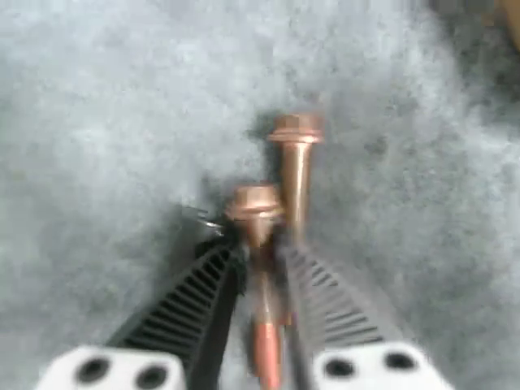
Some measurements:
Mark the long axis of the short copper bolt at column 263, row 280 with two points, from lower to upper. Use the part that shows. column 272, row 389 and column 255, row 185
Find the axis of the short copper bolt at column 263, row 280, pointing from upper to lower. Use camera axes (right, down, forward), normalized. (0.08, 0.97, 0.22)
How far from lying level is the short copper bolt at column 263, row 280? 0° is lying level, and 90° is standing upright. 10 degrees
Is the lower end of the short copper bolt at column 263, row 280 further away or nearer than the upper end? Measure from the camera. further away
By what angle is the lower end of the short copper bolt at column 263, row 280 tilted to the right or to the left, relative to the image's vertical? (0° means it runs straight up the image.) 5 degrees to the right
